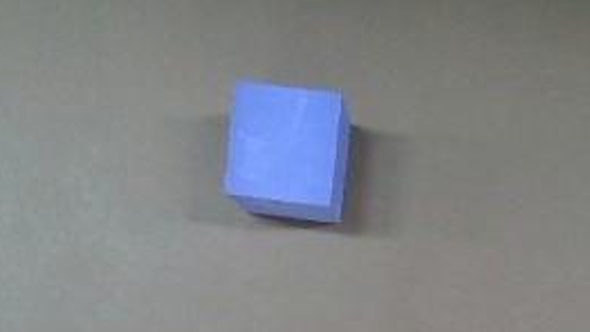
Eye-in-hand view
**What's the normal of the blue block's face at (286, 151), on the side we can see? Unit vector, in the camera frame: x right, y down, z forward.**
(-0.12, -0.15, -0.98)

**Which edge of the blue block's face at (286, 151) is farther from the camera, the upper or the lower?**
Upper

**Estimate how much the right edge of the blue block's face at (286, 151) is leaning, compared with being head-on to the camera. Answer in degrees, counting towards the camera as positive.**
8

